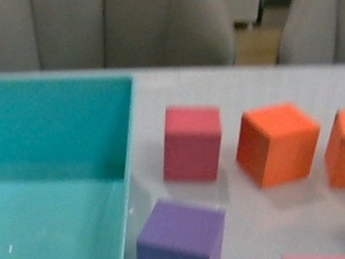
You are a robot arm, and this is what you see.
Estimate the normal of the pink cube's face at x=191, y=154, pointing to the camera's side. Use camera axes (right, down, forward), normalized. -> (0.00, 0.48, -0.88)
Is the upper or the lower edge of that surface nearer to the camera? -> Upper
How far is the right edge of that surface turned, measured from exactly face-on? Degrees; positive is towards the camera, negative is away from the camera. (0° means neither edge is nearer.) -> -2
